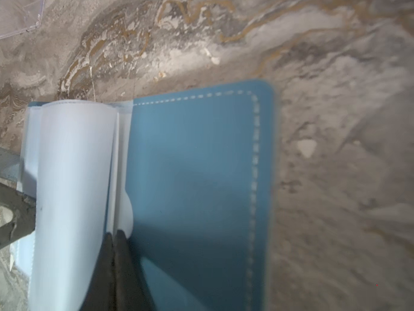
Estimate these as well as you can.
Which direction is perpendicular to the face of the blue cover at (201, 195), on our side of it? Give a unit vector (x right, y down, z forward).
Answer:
[-0.13, 0.00, -0.99]
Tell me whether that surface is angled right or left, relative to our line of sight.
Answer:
left
